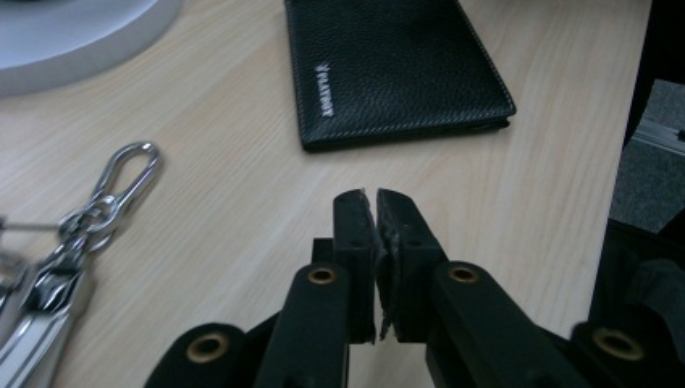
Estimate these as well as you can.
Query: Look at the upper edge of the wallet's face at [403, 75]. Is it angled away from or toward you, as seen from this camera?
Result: Away.
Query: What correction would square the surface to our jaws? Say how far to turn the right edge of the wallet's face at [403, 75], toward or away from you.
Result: 0°.
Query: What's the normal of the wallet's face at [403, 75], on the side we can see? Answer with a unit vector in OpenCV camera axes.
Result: [0.01, -0.52, -0.86]
